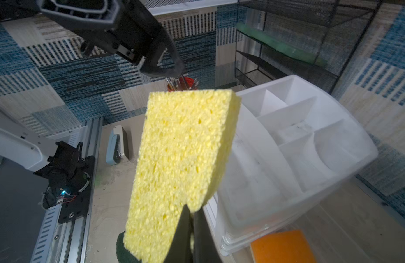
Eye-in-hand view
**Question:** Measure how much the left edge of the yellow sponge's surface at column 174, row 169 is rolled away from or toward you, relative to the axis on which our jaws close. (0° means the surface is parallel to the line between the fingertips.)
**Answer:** 34 degrees away from me.

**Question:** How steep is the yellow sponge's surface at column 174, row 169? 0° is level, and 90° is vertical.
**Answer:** 44 degrees.

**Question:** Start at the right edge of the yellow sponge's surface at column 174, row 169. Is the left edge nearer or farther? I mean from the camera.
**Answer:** Farther.

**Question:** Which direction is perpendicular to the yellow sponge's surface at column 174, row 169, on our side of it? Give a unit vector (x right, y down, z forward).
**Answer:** (-0.51, -0.13, -0.85)

